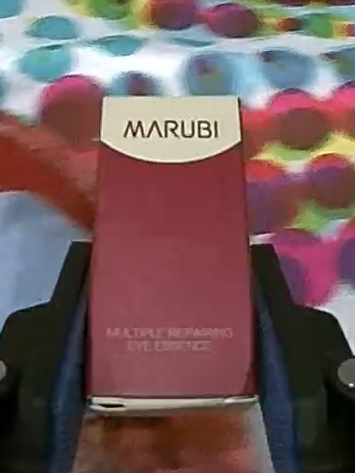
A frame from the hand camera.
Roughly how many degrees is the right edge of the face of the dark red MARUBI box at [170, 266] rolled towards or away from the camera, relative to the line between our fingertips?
2 deg towards the camera

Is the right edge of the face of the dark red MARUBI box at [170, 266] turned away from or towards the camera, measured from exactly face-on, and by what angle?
1 deg towards the camera

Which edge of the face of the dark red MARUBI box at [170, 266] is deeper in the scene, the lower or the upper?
the upper edge

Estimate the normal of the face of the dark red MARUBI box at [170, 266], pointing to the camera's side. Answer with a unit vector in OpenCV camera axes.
x=-0.01, y=-0.36, z=-0.93

